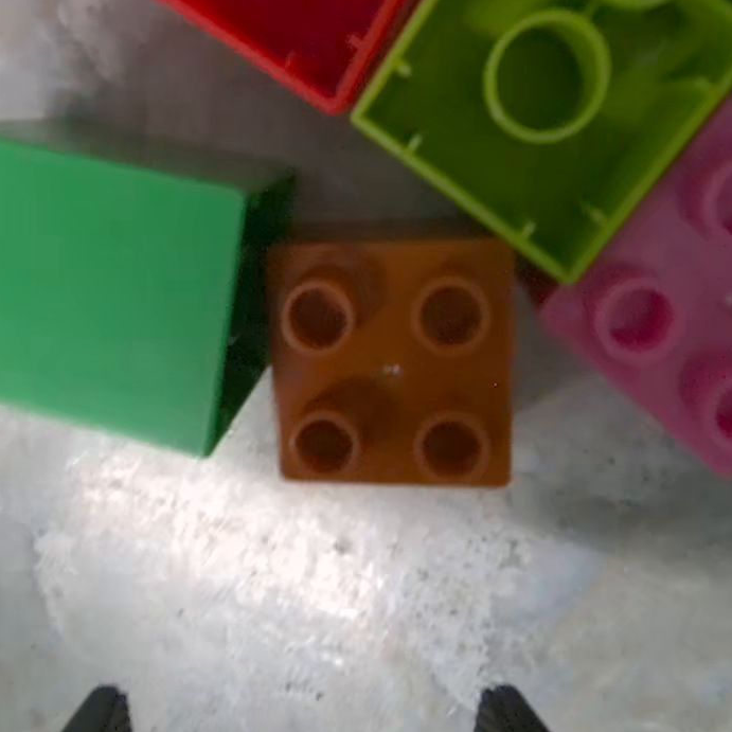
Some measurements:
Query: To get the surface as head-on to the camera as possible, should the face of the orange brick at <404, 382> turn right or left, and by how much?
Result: turn it 1° right
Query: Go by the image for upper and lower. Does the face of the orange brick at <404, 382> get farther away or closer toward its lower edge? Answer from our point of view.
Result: farther away
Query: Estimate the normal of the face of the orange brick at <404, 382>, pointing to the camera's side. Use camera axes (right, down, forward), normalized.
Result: (-0.07, 0.29, -0.95)
